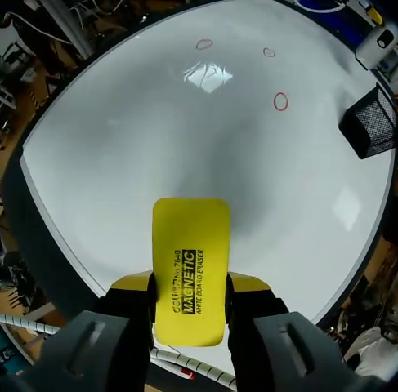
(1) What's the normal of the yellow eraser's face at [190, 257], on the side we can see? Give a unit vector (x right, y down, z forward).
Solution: [0.06, -0.24, -0.97]
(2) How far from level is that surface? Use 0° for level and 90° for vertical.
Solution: 9°
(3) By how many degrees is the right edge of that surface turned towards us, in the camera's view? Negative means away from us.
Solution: -1
